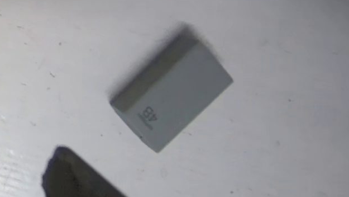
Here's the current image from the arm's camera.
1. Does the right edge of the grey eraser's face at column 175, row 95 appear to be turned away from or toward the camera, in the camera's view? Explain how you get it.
Normal (right, down, forward): [0.61, 0.34, -0.71]
Result: Away from the camera
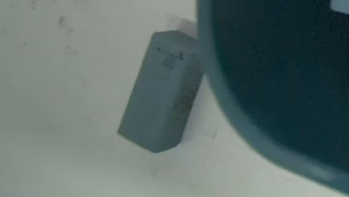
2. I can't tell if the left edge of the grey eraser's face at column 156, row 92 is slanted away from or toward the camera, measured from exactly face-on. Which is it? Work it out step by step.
Normal (right, down, forward): [-0.77, 0.13, -0.62]
Result: Away from the camera
